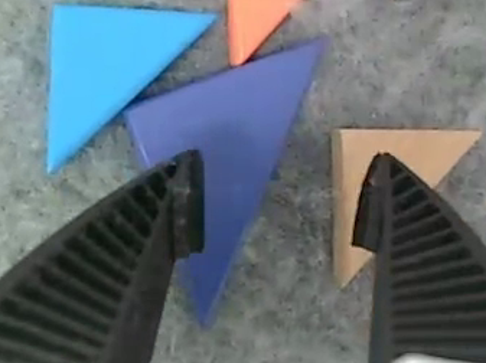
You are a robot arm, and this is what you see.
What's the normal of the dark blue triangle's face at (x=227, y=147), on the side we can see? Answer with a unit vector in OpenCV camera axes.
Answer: (0.19, 0.13, -0.97)
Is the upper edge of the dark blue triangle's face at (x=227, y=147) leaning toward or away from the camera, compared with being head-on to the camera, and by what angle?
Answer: 4 degrees toward
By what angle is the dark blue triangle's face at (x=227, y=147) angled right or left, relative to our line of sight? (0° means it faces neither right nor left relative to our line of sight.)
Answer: 10 degrees right
